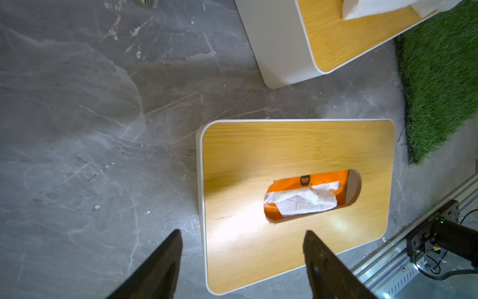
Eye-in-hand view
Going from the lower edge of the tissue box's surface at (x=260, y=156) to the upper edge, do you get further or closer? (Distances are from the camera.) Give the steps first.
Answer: Normal (right, down, forward): x=0.32, y=0.13, z=-0.94
Result: closer
